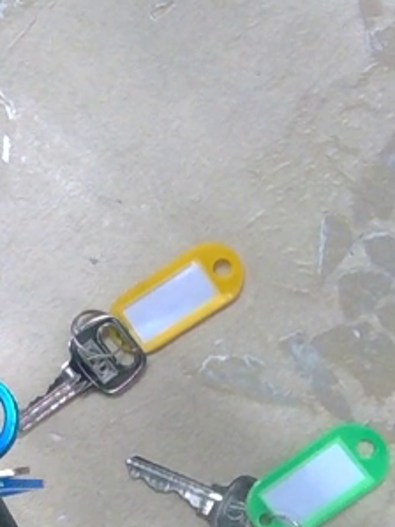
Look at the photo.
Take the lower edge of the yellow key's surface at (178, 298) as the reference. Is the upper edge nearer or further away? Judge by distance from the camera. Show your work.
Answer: Normal (right, down, forward): x=0.16, y=-0.22, z=-0.96
Result: further away
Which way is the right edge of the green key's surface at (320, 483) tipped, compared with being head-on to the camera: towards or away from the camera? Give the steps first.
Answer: Normal (right, down, forward): x=0.15, y=-0.31, z=-0.94
Result: away from the camera
